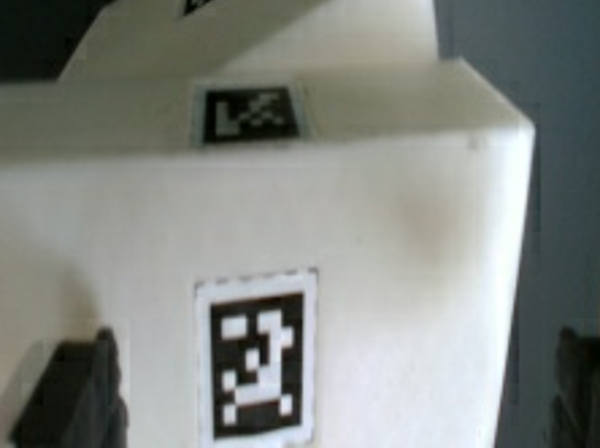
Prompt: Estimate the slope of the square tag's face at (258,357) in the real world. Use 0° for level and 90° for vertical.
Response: 2°

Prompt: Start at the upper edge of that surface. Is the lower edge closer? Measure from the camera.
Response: no

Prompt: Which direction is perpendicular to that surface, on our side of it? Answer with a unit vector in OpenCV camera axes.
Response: (0.15, 0.46, -0.88)

